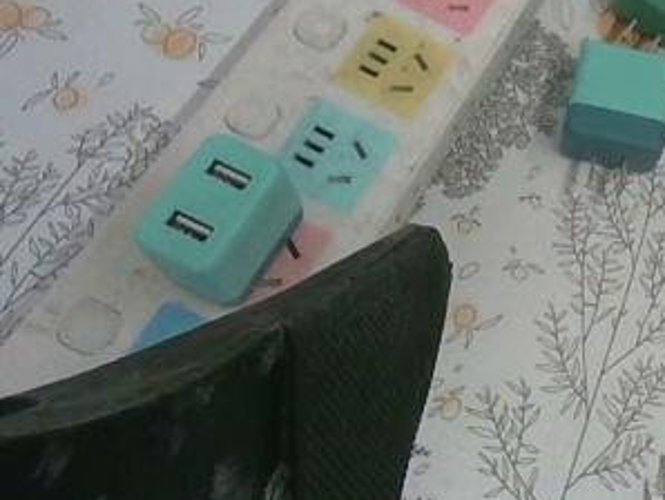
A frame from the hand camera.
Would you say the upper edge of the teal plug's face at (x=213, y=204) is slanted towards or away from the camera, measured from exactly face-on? away
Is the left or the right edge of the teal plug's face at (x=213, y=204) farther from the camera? left
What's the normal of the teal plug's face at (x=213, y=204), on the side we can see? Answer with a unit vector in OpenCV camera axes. [-0.11, -0.27, -0.96]
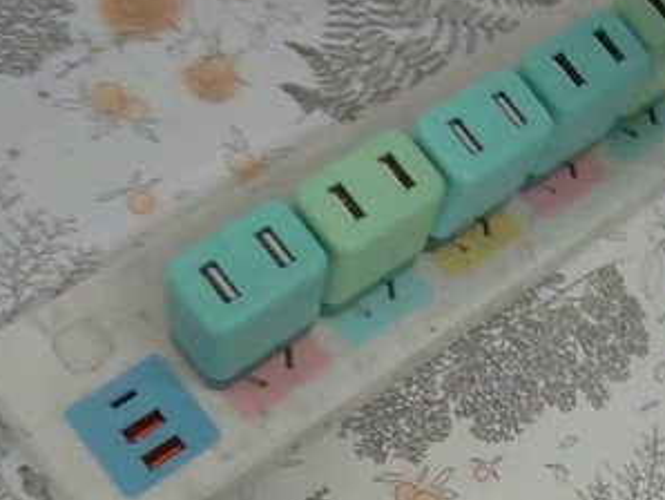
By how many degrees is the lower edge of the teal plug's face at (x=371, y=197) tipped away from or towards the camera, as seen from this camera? towards by 32°
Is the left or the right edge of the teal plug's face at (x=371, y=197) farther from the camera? right
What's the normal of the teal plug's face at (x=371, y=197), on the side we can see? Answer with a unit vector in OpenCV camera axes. [0.13, -0.47, -0.87]
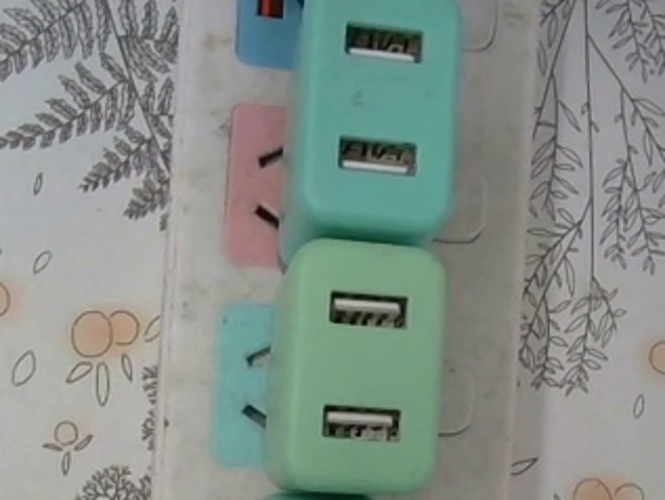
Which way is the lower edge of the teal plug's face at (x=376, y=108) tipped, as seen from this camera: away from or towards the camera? towards
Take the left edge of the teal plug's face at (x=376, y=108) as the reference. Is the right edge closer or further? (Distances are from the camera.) further
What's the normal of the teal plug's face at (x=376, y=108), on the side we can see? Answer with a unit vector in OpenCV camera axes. [0.14, -0.25, -0.96]
